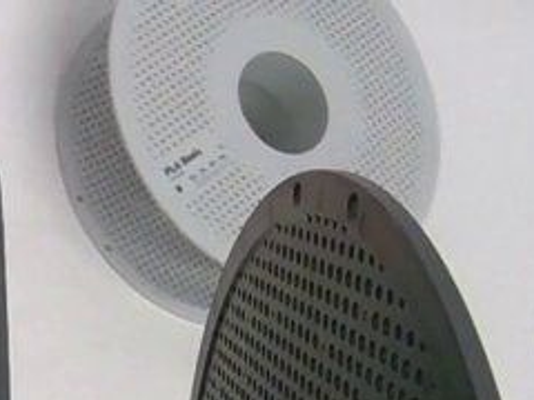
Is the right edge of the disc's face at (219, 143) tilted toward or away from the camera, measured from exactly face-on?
Away.
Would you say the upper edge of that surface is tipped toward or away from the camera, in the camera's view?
Away.
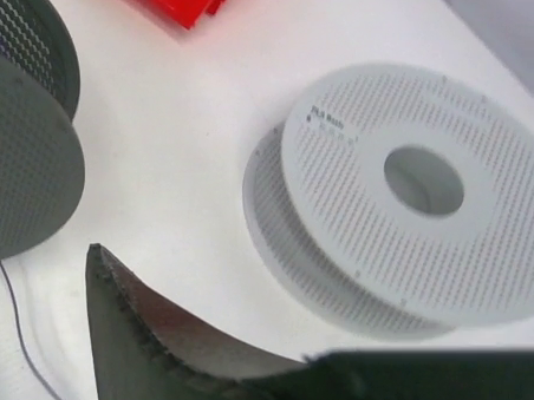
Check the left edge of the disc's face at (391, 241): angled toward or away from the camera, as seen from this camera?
Toward.
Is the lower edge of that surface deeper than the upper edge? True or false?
False.
